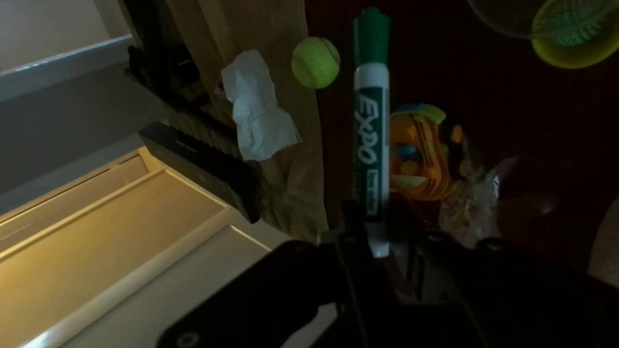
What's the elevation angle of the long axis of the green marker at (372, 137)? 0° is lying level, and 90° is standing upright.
28 degrees.

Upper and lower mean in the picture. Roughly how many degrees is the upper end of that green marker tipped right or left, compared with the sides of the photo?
0 degrees.

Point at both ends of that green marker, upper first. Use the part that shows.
(372, 7) and (372, 257)

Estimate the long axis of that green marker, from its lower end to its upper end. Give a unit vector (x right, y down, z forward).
(-0.01, -1.00, -0.03)

